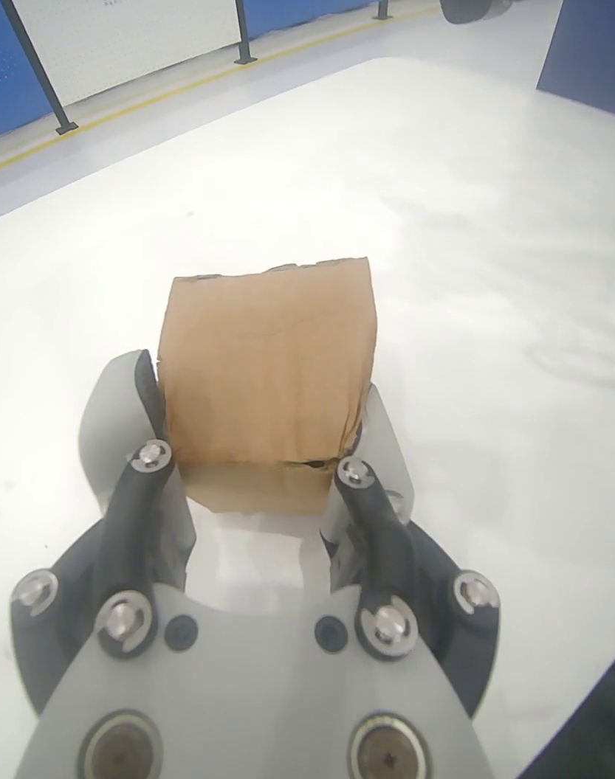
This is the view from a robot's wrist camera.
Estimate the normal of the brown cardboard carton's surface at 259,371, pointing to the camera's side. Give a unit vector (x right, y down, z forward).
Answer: [-0.03, -0.43, -0.90]
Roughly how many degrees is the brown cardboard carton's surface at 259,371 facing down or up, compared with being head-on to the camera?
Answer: up by 29 deg
